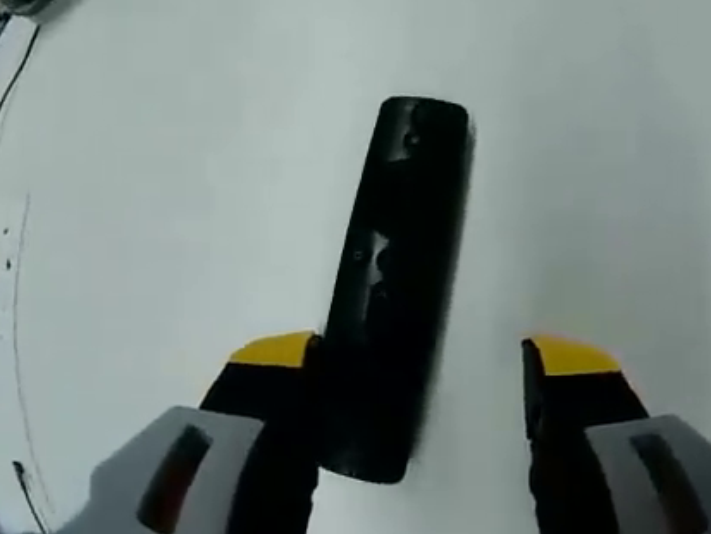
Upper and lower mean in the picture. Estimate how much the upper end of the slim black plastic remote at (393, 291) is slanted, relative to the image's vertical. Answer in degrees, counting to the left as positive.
-10
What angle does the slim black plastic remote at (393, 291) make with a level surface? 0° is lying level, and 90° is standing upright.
3°.
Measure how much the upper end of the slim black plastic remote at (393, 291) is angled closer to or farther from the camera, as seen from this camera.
Farther from the camera by 5°.
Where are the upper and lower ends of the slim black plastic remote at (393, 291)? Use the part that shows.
(429, 99) and (360, 479)
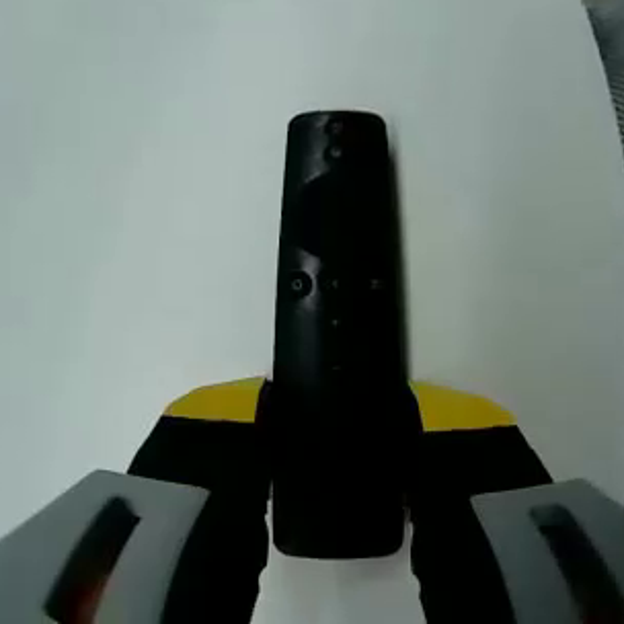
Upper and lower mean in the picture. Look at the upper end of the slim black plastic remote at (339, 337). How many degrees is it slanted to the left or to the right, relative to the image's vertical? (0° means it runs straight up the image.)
To the right by 1°.
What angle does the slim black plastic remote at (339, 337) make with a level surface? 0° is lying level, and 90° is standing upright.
1°.
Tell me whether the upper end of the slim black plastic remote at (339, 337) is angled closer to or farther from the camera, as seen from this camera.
Farther from the camera.
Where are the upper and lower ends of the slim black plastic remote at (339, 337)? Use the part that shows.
(343, 111) and (335, 558)
